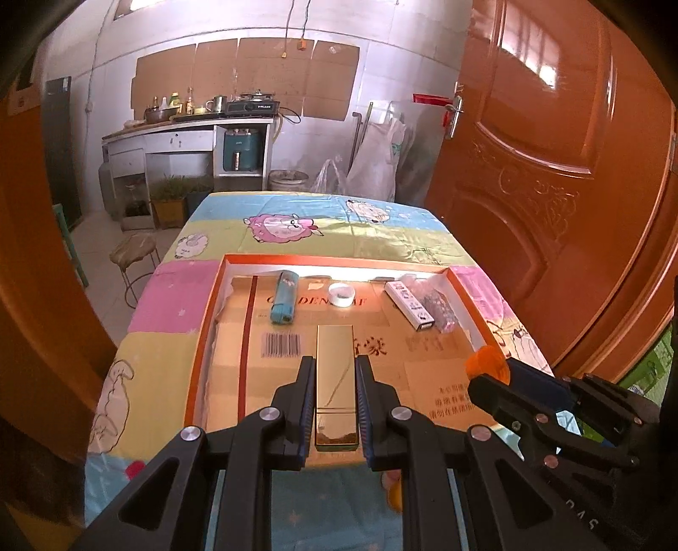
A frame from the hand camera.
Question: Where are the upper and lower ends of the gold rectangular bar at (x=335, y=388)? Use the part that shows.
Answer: (x=332, y=324) and (x=339, y=450)

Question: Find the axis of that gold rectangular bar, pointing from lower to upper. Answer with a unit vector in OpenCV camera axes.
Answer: [-0.06, -0.70, 0.71]

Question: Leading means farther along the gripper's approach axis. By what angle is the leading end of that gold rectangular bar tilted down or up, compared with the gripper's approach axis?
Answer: 34° up

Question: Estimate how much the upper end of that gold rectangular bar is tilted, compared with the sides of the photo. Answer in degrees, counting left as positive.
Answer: 3

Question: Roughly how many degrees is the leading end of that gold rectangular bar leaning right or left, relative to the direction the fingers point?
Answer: 3° left

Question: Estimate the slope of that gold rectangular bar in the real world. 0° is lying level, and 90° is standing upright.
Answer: 7°

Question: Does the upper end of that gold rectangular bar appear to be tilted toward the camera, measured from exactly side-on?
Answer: no

